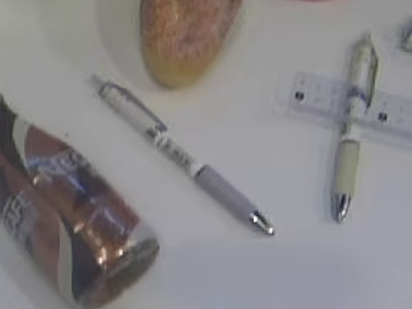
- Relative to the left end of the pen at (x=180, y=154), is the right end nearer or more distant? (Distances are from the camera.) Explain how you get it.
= Ends: right (x=271, y=236); left (x=94, y=75)
Axis, left to right (right, down, forward): (0.71, 0.67, -0.23)
Result: nearer
